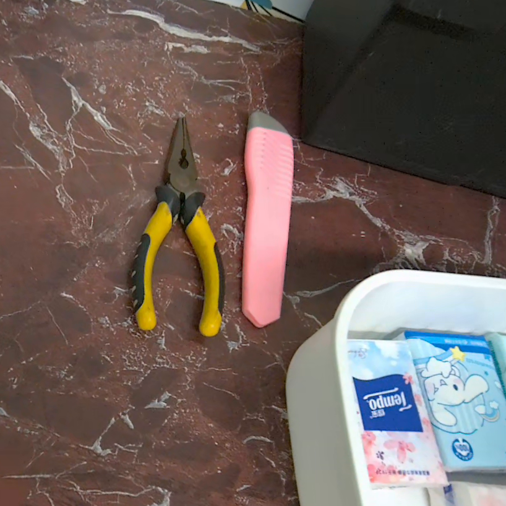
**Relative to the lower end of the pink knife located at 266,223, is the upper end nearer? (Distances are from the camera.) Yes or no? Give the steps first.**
Ends: upper 271,108; lower 262,326
Axis, lower to upper (right, down, forward): (0.02, -0.86, 0.52)
Result: No

